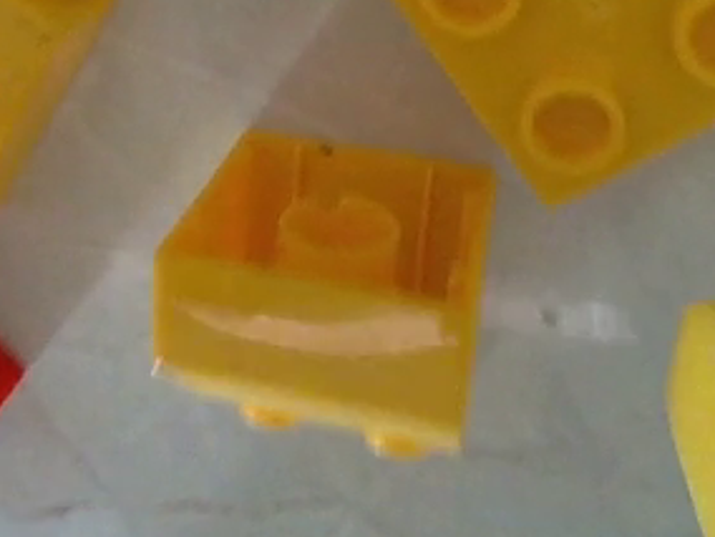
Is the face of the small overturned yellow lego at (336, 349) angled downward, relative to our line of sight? Yep.
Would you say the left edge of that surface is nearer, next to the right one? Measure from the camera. Nope.
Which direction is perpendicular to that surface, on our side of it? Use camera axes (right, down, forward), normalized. (-0.19, 0.43, -0.88)
